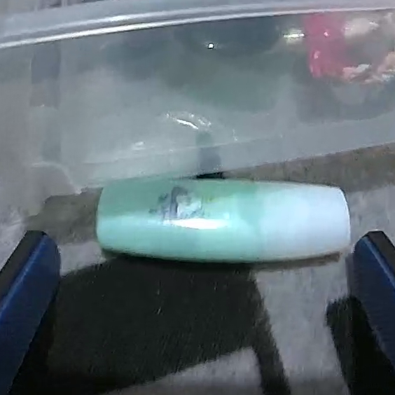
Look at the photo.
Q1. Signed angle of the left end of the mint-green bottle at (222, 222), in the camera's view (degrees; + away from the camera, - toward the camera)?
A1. -5

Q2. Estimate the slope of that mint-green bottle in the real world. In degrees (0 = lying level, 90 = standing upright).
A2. 2°.

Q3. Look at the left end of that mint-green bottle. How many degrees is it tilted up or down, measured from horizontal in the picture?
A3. 1° up.

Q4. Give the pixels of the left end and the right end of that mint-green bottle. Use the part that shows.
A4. (95, 217) and (350, 221)

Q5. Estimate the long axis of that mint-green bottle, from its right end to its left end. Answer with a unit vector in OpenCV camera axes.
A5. (-1.00, -0.03, -0.02)

